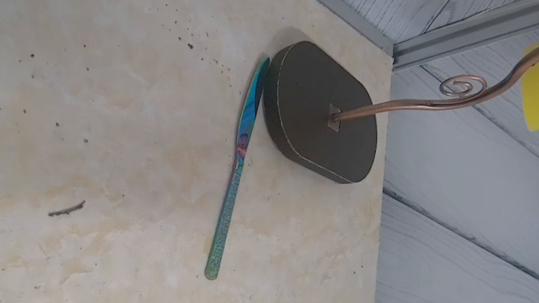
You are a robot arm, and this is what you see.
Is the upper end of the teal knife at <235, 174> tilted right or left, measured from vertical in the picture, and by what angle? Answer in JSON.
{"direction": "right", "degrees": 13}

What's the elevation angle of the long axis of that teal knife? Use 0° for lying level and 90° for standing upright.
1°.

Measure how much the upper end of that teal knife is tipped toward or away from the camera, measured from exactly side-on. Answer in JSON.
{"direction": "away", "degrees": 20}

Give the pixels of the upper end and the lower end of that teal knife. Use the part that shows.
<263, 56> and <210, 279>

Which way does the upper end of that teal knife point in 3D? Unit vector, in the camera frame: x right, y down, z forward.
x=0.19, y=-0.90, z=0.38

